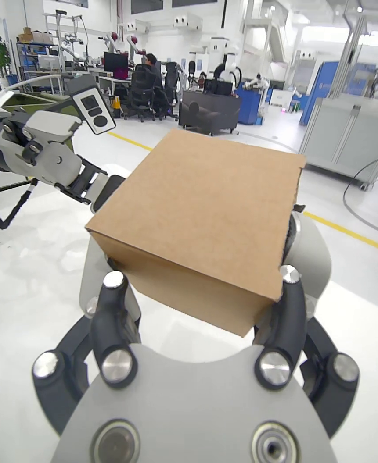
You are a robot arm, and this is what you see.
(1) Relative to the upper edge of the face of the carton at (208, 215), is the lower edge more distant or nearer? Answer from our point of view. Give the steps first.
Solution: Normal (right, down, forward): (-0.06, -0.55, -0.83)
Result: nearer
